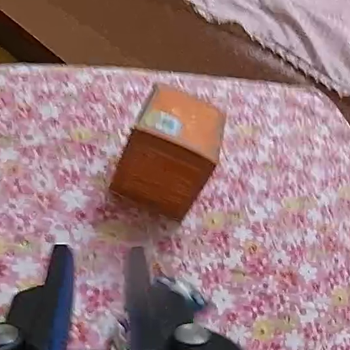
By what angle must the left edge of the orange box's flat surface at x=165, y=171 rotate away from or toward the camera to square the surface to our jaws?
turn it 21° toward the camera
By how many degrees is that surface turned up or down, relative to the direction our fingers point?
25° down
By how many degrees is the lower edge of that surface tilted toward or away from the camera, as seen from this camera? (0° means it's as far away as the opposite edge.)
41° away
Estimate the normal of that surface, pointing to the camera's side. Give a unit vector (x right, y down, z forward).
[-0.23, 0.64, -0.74]
